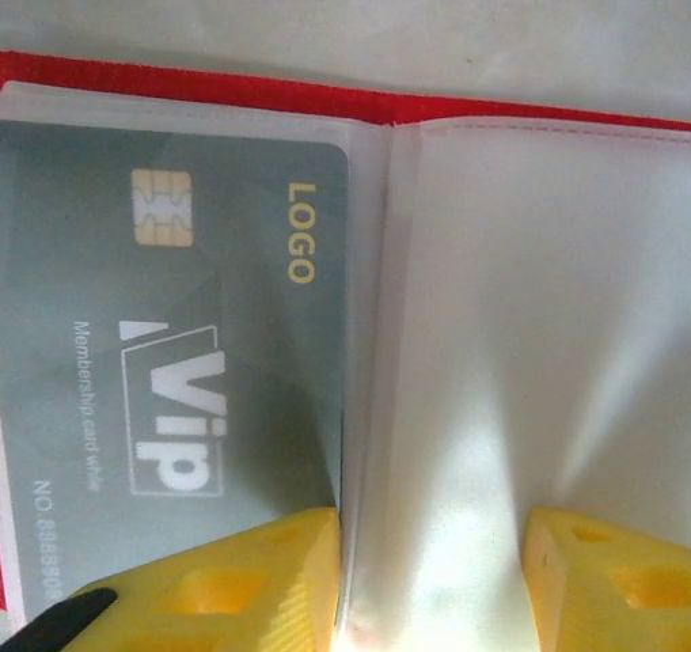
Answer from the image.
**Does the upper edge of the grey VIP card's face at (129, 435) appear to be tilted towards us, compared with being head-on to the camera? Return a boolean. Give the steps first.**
Normal (right, down, forward): (-0.24, 0.15, -0.96)
Result: true

